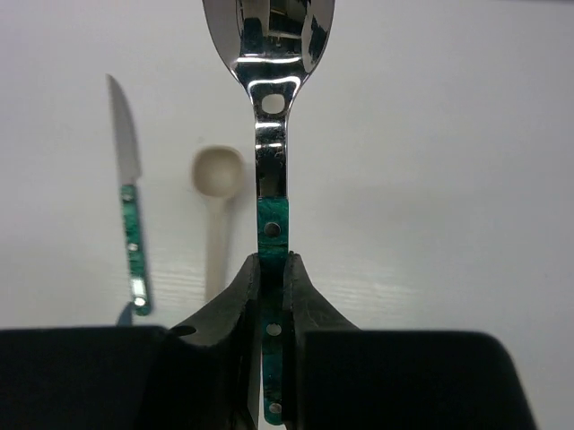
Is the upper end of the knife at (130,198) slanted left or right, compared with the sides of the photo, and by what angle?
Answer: left by 5 deg
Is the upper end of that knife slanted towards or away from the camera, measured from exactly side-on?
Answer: away
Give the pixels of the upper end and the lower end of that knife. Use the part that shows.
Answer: (120,76) and (141,315)
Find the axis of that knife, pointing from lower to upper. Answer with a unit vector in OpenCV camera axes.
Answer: x=-0.20, y=-0.94, z=0.27
